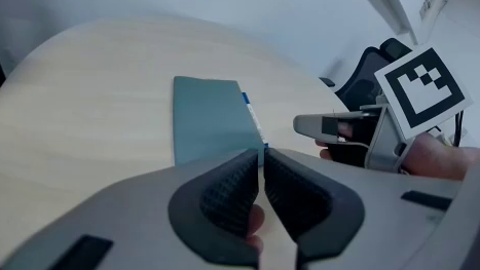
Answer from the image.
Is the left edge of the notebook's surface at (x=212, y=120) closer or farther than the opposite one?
Closer.
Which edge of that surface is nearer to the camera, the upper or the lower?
Lower.
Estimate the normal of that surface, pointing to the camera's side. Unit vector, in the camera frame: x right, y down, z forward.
x=0.30, y=-0.51, z=-0.80
